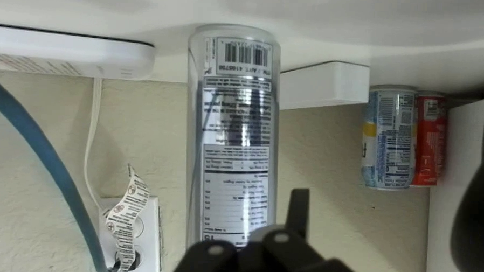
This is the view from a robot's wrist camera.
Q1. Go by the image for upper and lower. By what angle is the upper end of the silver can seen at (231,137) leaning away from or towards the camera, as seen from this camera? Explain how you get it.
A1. Ends: upper (233,24); lower (228,247)
Axis, lower to upper (right, down, forward): x=0.03, y=-1.00, z=0.01
Result: 0°

